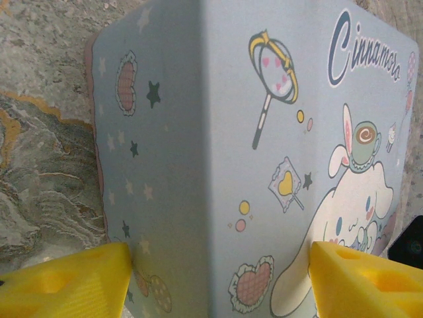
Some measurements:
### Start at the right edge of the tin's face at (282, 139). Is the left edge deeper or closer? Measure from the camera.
Closer

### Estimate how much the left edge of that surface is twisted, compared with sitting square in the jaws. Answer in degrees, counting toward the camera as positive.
41

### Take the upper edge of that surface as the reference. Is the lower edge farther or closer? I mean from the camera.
Farther

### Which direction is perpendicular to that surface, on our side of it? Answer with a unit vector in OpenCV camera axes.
(0.65, 0.15, -0.75)

